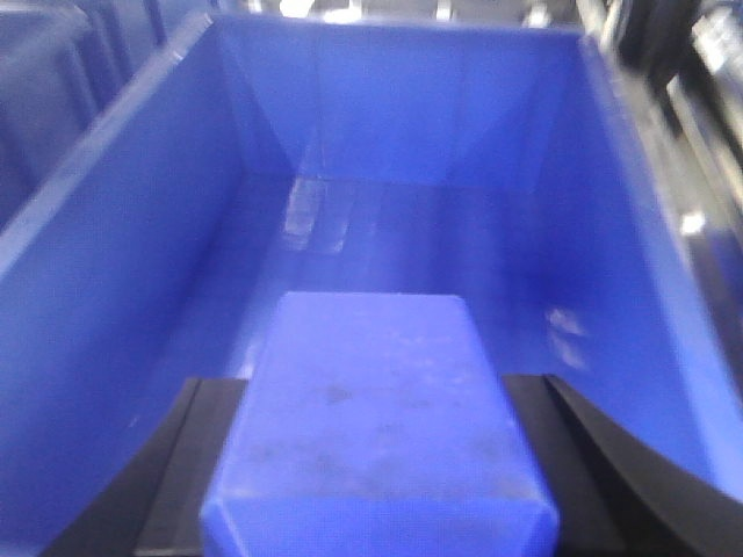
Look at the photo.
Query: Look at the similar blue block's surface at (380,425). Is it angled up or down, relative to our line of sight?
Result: up
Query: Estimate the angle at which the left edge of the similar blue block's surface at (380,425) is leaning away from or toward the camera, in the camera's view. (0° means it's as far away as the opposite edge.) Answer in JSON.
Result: {"direction": "toward", "degrees": 1}
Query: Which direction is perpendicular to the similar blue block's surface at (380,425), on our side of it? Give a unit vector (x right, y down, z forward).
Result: x=0.00, y=-0.92, z=-0.40
